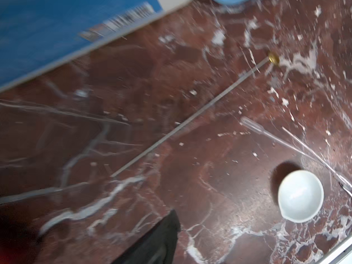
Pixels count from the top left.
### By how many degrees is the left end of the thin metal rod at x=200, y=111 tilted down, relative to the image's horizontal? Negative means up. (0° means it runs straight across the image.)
37

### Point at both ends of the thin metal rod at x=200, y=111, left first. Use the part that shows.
x=112, y=178 and x=269, y=58

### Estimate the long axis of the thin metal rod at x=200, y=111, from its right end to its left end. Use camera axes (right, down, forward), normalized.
(-0.77, 0.61, 0.20)

